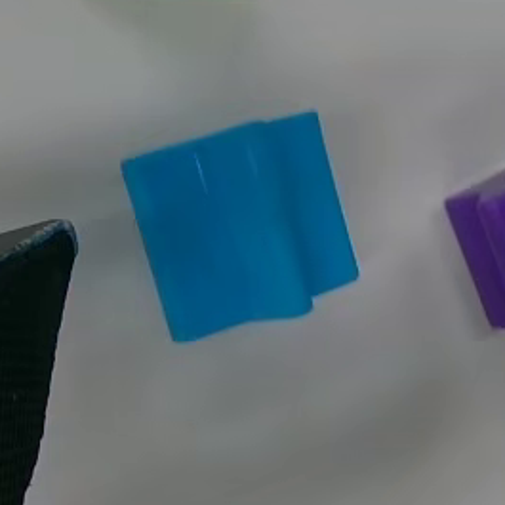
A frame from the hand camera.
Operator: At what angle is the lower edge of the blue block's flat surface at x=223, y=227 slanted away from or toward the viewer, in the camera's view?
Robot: 0°.
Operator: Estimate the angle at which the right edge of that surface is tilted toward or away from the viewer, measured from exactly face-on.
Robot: 2° toward the viewer.
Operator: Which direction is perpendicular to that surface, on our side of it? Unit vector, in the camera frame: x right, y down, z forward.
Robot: (0.00, 0.03, -1.00)
